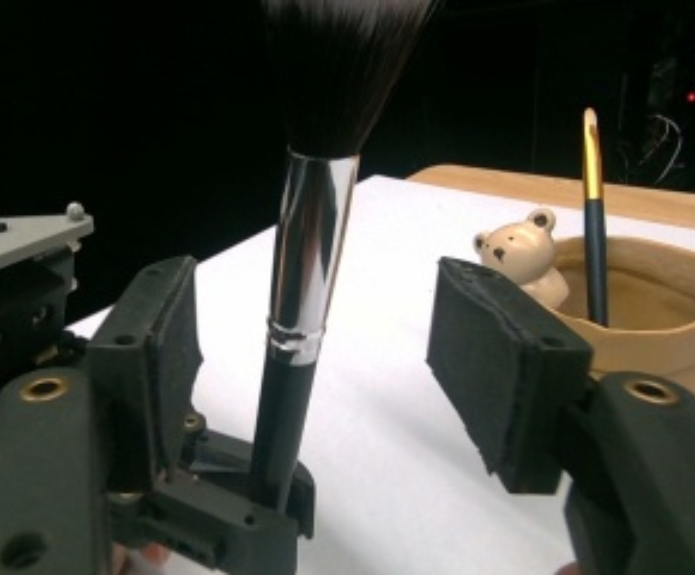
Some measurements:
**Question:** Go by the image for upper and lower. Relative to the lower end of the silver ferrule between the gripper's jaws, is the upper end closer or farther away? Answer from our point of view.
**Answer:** closer

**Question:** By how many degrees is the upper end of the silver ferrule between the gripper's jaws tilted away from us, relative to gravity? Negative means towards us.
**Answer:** -2

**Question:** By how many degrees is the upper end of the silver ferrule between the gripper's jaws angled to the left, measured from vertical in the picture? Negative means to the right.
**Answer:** -9

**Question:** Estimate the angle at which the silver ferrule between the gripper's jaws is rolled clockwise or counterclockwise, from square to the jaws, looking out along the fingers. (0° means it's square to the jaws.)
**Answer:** 6° CW

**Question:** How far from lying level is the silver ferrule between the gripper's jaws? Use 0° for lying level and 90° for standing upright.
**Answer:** 70°

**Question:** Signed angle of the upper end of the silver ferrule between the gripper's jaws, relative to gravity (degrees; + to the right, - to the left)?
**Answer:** 20

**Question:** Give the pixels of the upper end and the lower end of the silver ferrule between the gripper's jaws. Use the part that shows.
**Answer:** (326, 152) and (291, 363)

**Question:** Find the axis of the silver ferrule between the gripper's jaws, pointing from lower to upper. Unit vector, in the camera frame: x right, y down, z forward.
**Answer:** (0.18, -0.86, -0.48)

